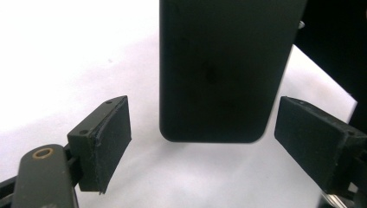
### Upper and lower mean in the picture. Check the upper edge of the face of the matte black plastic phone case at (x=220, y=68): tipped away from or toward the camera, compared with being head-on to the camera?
Toward.

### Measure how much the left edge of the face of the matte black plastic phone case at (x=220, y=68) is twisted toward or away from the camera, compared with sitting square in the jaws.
Toward by 3°.

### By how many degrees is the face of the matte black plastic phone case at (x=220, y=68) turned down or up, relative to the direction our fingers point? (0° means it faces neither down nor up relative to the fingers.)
Down by 7°.

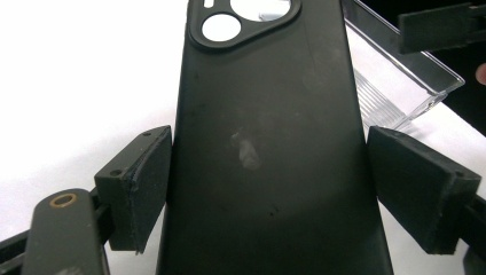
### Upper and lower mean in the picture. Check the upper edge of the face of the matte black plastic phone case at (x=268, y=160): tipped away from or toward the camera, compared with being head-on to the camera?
Away.

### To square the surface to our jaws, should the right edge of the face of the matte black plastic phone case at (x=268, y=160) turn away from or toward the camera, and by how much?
Turn it away from the camera by 3°.

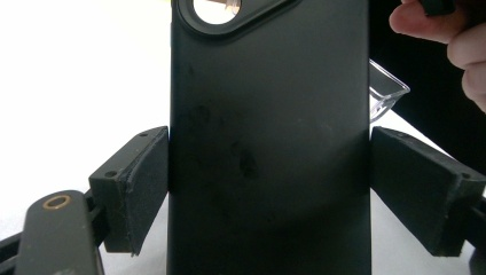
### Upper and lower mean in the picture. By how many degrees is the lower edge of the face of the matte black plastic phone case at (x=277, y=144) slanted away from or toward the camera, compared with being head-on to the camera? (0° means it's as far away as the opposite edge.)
Toward by 4°.

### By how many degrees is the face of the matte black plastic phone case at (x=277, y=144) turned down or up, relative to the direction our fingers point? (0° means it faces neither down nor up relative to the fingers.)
Up by 23°.

